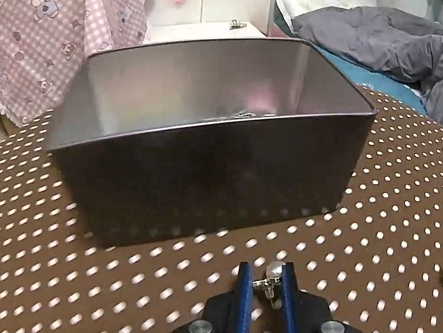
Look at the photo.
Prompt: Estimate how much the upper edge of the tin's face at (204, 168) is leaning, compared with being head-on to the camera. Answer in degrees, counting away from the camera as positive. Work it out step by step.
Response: Normal (right, down, forward): (0.18, 0.67, -0.72)
Result: -43

